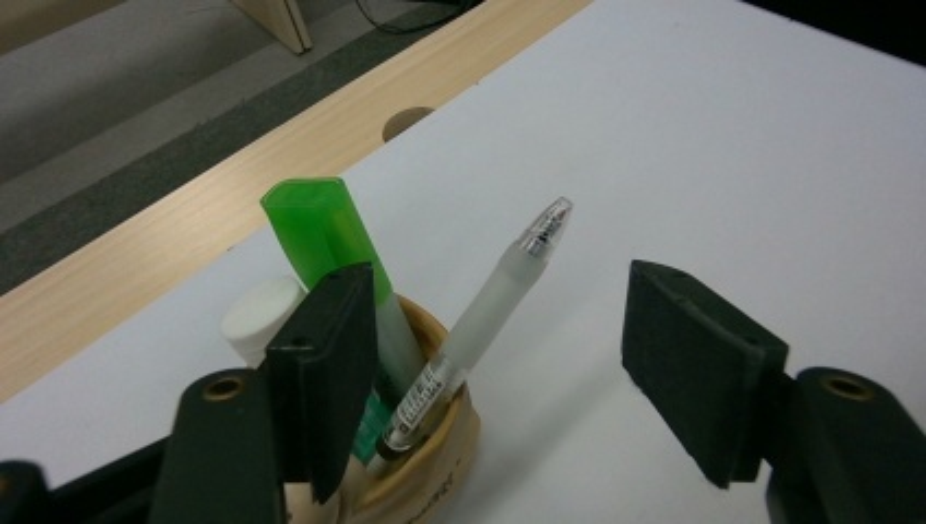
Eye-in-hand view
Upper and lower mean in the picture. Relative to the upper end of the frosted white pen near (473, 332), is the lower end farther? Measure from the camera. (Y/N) Y
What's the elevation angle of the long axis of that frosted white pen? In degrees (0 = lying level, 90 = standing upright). 38 degrees
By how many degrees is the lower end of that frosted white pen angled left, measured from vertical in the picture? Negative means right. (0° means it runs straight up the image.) 36
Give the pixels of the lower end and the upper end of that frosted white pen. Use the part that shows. (371, 472) and (568, 201)
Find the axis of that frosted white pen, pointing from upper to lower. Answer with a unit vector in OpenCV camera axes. x=-0.54, y=0.79, z=0.29
